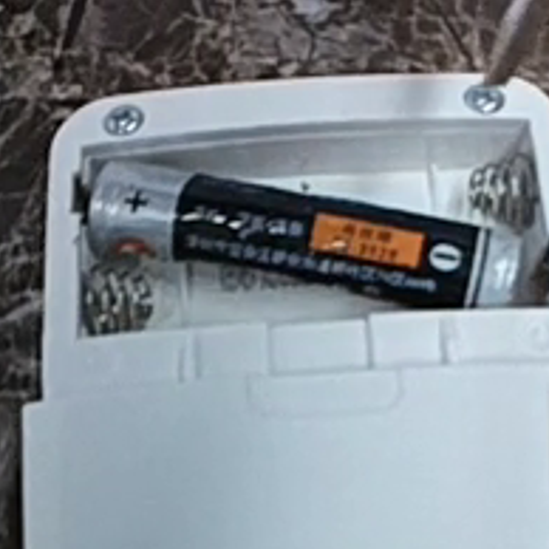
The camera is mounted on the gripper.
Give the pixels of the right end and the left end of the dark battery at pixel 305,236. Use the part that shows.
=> 522,286 and 85,199
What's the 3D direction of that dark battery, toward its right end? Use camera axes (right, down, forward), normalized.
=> [0.96, 0.20, -0.21]
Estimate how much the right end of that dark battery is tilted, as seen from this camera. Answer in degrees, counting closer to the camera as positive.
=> 11
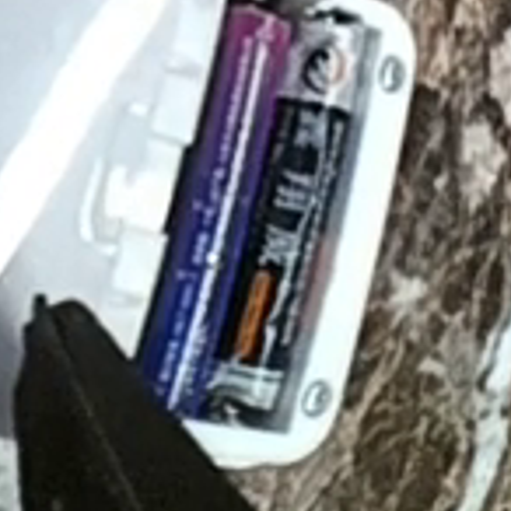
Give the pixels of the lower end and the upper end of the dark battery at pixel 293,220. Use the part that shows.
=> 239,421 and 336,17
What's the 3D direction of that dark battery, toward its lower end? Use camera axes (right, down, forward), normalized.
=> [-0.22, 0.97, -0.05]
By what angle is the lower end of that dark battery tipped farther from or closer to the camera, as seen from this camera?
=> closer by 5 degrees
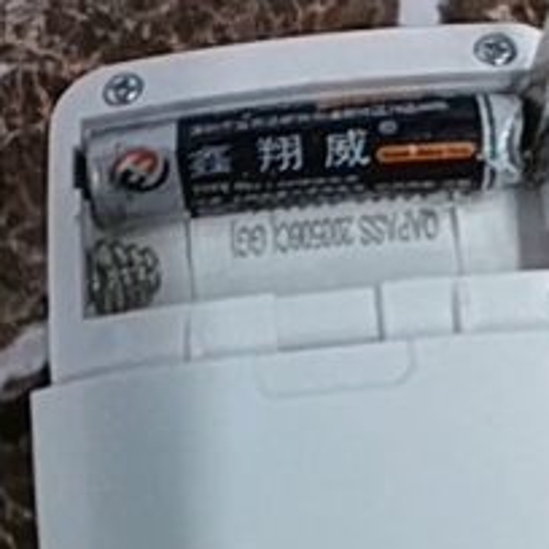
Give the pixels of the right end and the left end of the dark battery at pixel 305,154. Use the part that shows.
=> 524,147 and 87,179
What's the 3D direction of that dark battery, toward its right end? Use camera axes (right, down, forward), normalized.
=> [0.99, -0.07, -0.10]
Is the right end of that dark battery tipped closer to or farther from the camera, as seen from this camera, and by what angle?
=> closer by 4 degrees
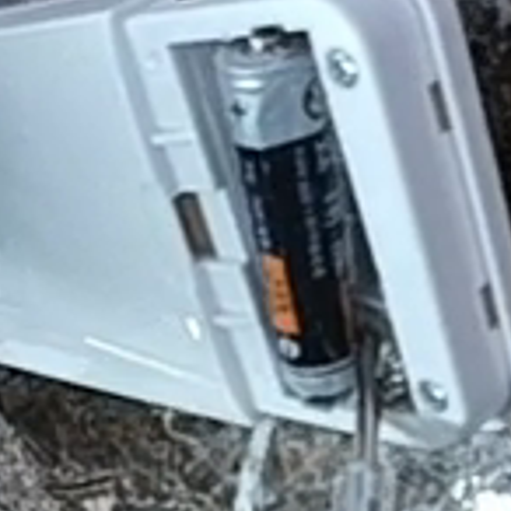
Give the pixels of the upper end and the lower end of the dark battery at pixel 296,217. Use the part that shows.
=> 268,31 and 324,404
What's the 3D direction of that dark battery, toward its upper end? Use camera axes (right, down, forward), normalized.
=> [-0.15, -0.91, -0.39]
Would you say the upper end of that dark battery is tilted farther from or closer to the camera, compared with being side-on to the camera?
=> closer
